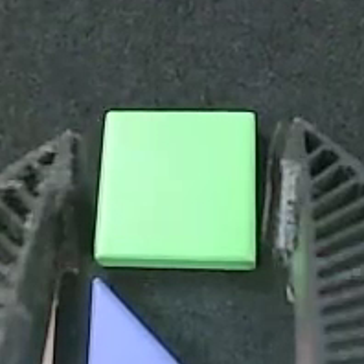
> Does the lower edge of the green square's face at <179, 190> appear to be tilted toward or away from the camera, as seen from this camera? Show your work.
Normal (right, down, forward): [-0.01, -0.25, -0.97]
Result: toward
